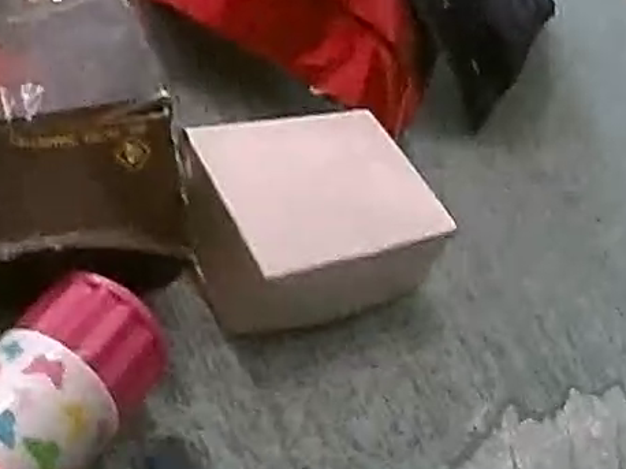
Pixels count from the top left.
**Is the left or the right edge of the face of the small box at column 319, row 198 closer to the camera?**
The left edge.

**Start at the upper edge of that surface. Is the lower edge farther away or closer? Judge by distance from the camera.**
Closer.

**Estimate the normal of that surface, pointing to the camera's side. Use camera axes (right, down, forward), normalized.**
[0.38, -0.62, -0.69]

